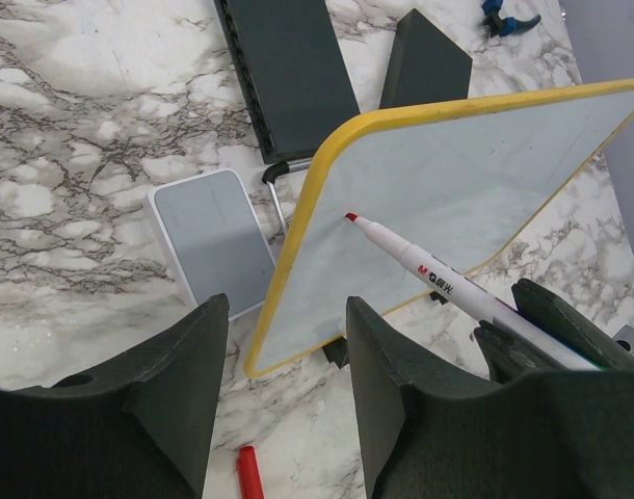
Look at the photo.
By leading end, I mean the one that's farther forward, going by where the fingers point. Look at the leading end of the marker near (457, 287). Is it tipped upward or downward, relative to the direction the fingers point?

Down.

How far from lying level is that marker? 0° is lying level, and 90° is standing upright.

53 degrees.

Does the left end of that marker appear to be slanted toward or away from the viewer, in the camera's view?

Away.

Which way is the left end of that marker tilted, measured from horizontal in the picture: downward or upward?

Up.

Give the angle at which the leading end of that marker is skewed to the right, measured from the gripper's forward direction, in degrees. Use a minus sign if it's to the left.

-34

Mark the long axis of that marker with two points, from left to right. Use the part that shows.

(346, 214) and (593, 376)

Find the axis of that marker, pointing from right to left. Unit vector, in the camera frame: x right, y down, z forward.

(-0.57, -0.46, 0.68)

